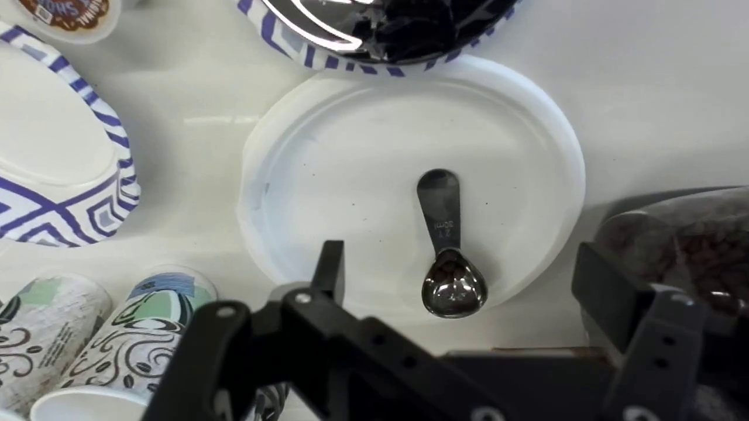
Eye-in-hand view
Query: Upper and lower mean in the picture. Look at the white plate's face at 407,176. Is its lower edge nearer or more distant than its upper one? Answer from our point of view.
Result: more distant
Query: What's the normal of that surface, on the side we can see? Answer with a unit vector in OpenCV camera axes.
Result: x=-0.02, y=0.59, z=-0.81
